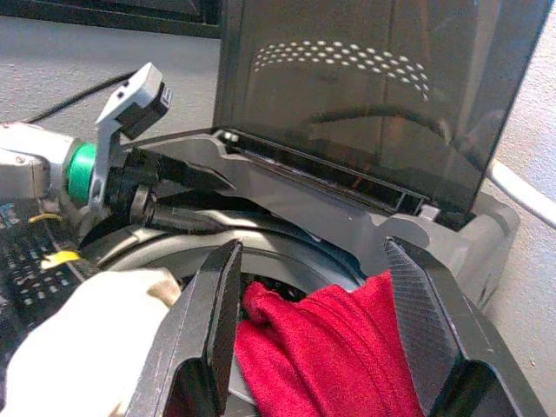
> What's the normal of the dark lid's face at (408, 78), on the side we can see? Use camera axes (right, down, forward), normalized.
x=-0.70, y=0.21, z=-0.68
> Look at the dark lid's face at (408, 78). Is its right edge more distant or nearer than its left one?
Nearer
